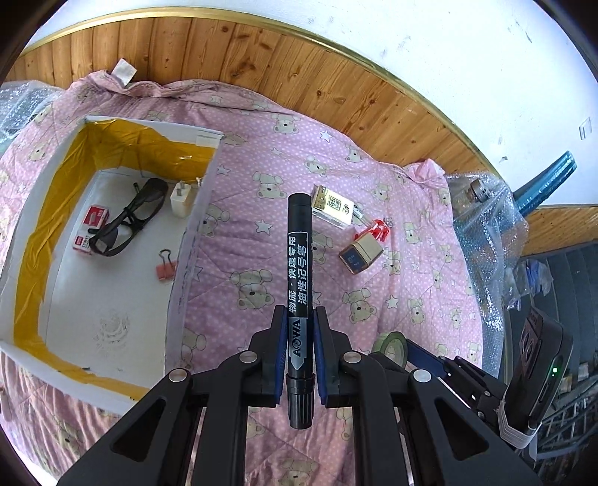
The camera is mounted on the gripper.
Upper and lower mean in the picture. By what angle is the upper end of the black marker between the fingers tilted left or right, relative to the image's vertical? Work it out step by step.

Ends: upper 297,193; lower 300,429
Result: 1 degree left.

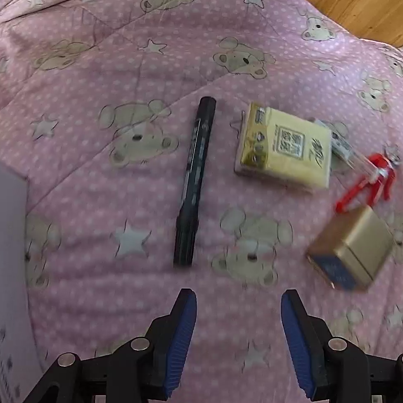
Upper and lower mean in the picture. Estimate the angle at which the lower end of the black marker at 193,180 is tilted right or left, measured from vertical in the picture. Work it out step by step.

Ends: lower 182,266; upper 207,96
Result: 9 degrees left.

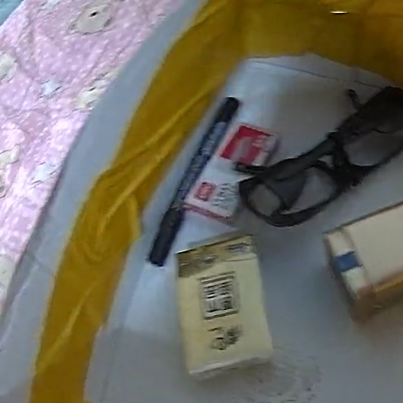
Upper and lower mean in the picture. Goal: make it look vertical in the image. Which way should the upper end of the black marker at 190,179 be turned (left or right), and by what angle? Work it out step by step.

Ends: upper 235,98; lower 153,264
Result: Turn it 26 degrees left.

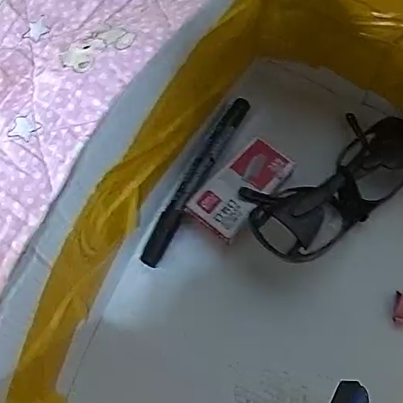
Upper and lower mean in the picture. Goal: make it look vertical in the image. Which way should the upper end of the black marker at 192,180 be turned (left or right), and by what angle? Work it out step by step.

Ends: upper 244,99; lower 146,265
Result: Turn it 31 degrees left.

